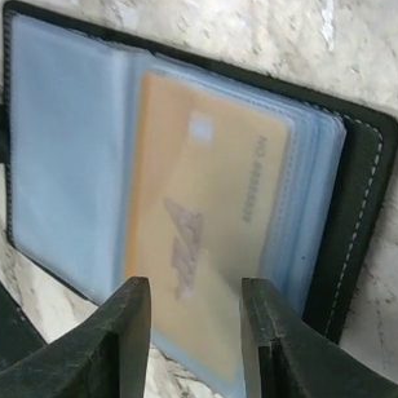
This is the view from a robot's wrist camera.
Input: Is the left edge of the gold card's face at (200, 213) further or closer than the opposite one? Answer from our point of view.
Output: Further
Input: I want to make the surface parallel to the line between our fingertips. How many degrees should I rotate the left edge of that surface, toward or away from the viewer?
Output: Turn it 39 degrees toward the viewer
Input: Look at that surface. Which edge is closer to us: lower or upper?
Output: Upper
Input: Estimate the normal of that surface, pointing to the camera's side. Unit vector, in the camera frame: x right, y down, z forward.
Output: [-0.66, 0.22, -0.72]
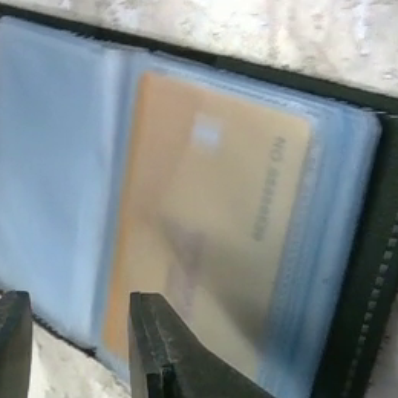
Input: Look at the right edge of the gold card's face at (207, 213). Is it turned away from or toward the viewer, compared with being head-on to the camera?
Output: Toward
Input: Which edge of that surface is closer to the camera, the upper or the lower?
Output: Upper
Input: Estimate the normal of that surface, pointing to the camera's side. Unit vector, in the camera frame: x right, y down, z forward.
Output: [-0.64, 0.12, -0.76]
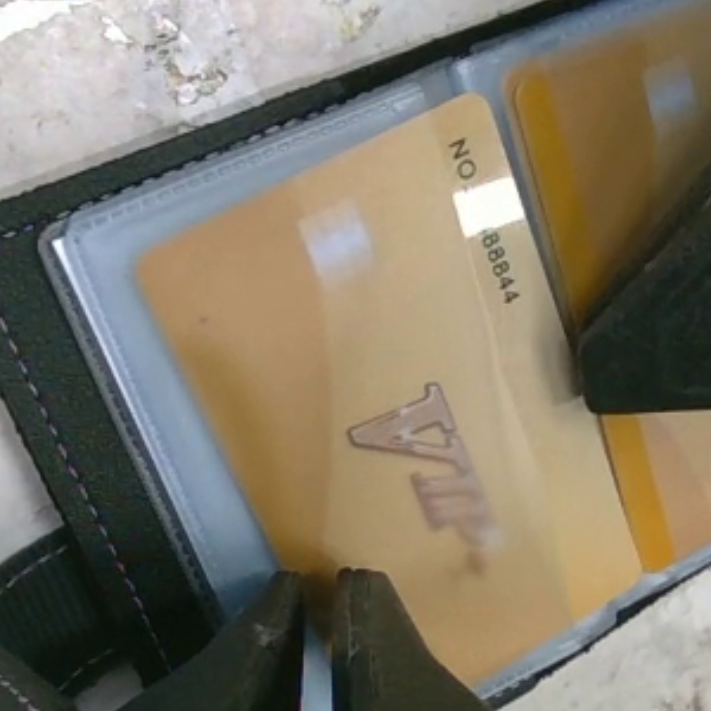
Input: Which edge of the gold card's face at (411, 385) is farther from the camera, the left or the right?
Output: Right
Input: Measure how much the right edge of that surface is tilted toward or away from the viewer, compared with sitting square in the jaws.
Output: 23 degrees away
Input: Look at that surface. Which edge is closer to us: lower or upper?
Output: Upper
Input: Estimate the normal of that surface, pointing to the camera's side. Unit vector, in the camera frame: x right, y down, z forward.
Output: [0.39, 0.13, -0.91]
